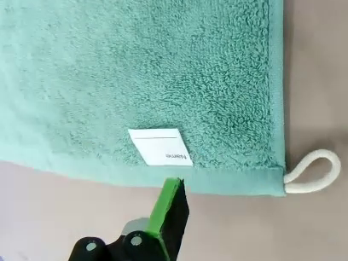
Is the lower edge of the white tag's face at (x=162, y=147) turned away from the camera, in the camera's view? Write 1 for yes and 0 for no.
1

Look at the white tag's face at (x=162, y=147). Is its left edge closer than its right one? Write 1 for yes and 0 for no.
0

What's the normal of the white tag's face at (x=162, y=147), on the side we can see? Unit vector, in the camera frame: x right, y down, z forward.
(-0.39, 0.44, -0.81)

